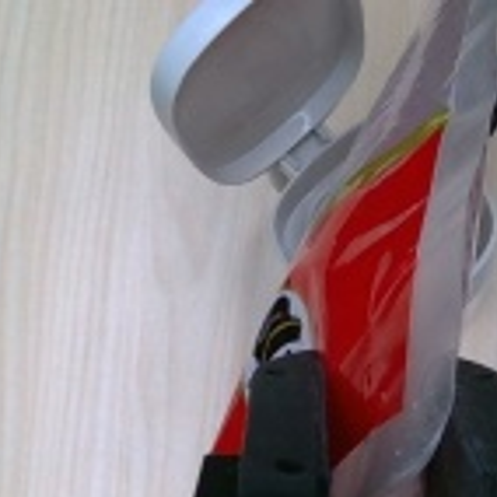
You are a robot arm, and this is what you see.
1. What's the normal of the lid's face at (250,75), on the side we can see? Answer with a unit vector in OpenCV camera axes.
(0.62, 0.66, -0.43)
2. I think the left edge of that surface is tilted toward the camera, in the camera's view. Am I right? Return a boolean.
true
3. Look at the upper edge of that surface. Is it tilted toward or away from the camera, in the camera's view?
toward the camera
